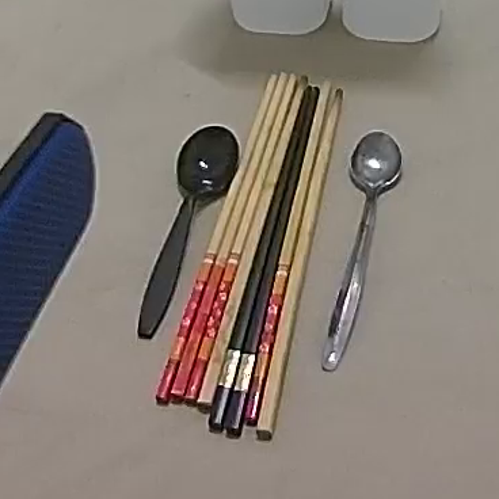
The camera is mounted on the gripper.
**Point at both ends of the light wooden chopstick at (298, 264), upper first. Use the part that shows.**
(336, 87) and (262, 438)

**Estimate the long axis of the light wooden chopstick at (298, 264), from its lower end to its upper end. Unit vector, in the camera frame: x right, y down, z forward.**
(0.22, -0.76, 0.61)

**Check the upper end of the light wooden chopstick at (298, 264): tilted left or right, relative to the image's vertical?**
Right.

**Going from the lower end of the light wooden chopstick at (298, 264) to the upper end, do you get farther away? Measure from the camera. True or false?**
True.

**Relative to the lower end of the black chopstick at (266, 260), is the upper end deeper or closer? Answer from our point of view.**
Deeper.

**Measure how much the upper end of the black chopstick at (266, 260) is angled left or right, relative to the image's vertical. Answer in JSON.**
{"direction": "right", "degrees": 15}

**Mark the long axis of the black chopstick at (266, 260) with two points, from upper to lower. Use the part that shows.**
(313, 85) and (221, 433)

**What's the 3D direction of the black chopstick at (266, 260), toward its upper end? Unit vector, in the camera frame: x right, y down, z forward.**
(0.23, -0.76, 0.62)

